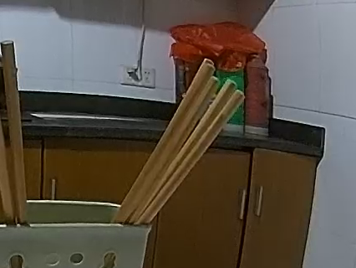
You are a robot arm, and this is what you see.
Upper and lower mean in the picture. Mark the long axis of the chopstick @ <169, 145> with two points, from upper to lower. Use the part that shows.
<215, 65> and <120, 224>

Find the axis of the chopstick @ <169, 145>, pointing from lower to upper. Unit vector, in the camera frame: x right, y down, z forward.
x=0.53, y=-0.84, z=-0.06

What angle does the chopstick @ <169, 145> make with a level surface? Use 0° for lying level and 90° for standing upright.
64 degrees

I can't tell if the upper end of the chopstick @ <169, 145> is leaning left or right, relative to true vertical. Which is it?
right

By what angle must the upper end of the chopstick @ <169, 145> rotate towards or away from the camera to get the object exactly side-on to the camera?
turn it 5 degrees away from the camera

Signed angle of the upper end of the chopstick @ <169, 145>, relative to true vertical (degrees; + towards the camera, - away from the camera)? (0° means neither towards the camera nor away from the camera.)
2

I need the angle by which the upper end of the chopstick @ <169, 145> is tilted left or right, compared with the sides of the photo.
31 degrees right

